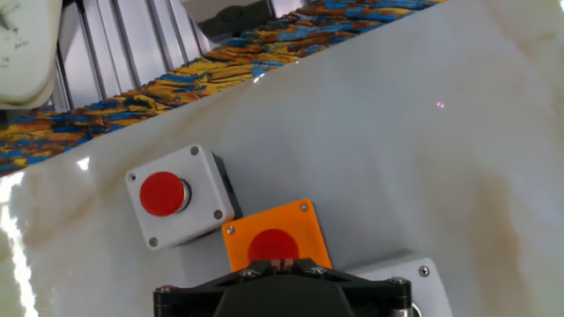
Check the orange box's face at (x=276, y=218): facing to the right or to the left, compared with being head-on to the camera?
left

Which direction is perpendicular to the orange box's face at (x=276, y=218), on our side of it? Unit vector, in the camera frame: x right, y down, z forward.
(-0.13, -0.18, -0.97)

